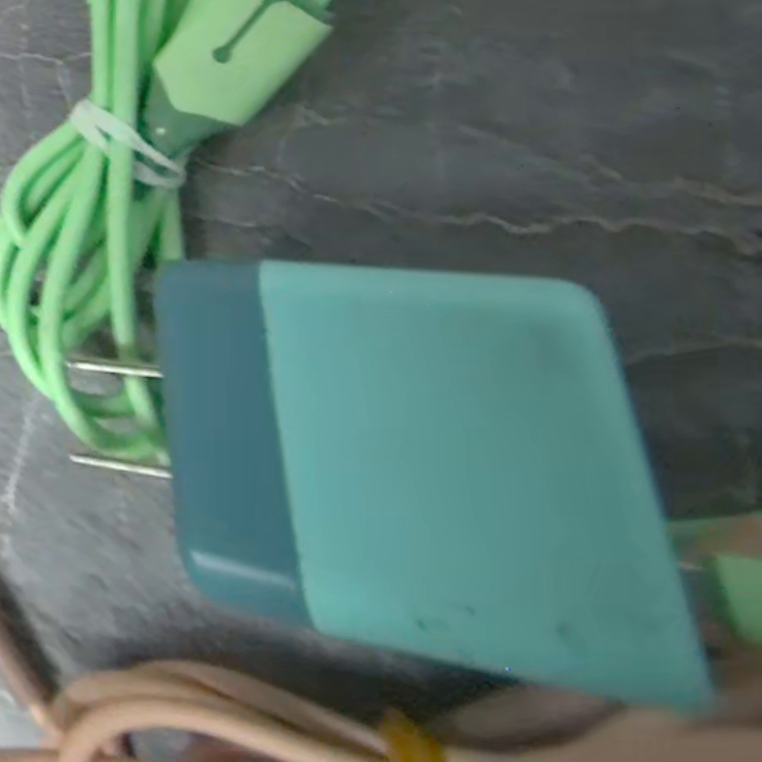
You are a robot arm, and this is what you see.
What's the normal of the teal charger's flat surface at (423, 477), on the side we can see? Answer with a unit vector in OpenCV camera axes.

x=-0.03, y=-0.11, z=-0.99

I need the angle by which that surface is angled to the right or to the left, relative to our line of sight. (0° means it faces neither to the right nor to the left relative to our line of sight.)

1 degree to the left

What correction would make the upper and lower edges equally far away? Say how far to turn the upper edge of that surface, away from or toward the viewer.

turn it 3 degrees toward the viewer

